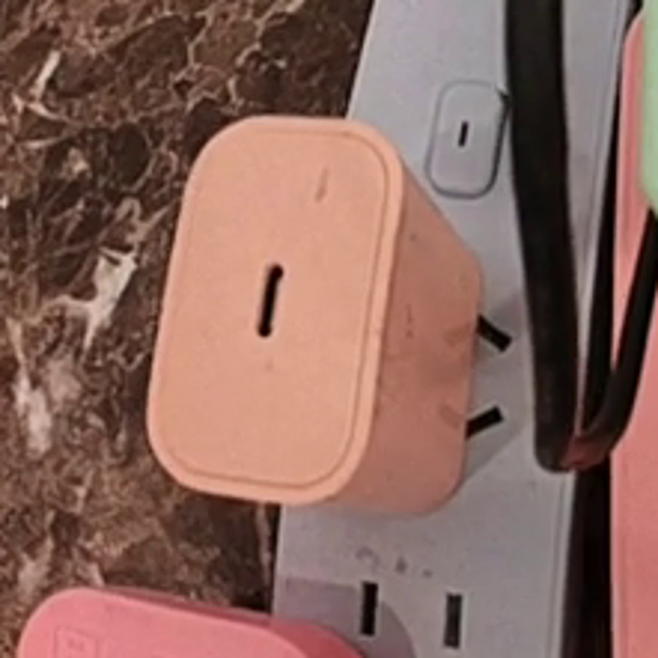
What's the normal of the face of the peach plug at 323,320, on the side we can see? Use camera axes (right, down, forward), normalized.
[-0.35, -0.20, -0.92]
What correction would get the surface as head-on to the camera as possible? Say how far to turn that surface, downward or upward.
turn it 13 deg down
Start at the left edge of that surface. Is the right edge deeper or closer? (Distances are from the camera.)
closer
